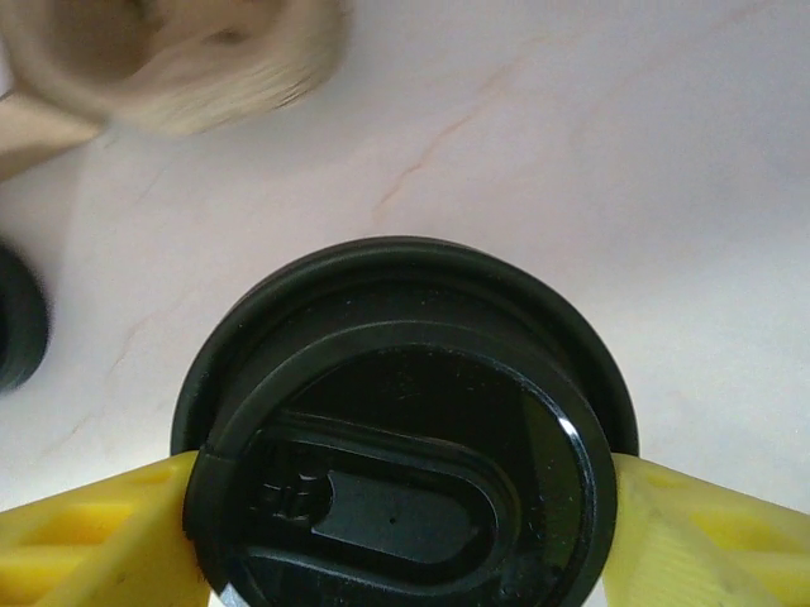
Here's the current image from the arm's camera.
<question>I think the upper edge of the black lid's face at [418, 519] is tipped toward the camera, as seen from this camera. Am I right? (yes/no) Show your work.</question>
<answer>Normal (right, down, forward): [0.02, 0.12, -0.99]
Result: Yes</answer>
